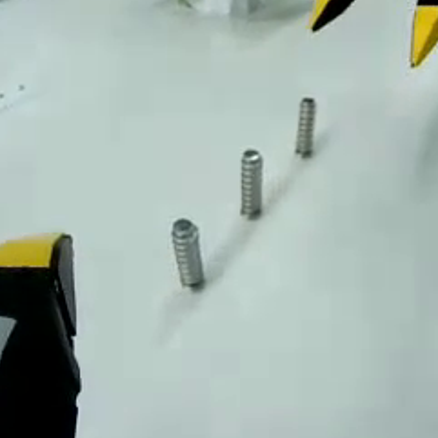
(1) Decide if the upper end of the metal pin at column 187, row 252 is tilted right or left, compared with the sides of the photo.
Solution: Left
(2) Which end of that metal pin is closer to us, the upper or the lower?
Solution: Upper
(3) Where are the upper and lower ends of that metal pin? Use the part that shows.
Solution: column 182, row 218 and column 193, row 286
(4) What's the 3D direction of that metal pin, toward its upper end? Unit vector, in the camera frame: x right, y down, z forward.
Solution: [-0.03, -0.70, -0.71]
